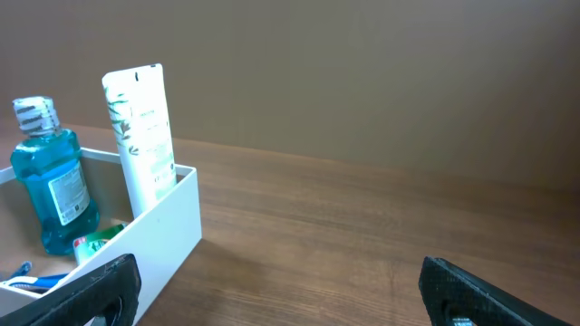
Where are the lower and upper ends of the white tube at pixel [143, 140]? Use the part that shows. [155, 214] and [131, 63]
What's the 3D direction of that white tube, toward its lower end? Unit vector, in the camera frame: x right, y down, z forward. x=-0.02, y=0.93, z=0.36
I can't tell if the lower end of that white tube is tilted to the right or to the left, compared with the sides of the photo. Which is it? To the right
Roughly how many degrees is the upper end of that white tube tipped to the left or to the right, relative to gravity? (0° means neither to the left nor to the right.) 0 degrees
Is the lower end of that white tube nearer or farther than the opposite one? Farther
